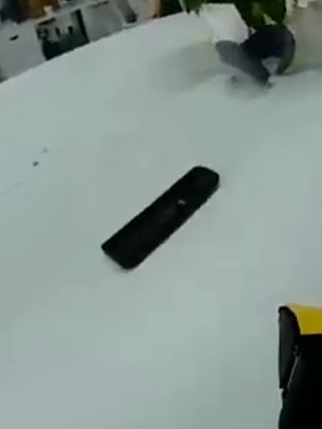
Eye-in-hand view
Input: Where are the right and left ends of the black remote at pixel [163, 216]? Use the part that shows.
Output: [212, 169] and [113, 261]
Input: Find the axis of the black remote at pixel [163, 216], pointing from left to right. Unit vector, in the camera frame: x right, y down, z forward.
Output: x=0.67, y=-0.61, z=0.41
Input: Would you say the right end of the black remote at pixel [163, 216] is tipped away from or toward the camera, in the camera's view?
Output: Away from the camera
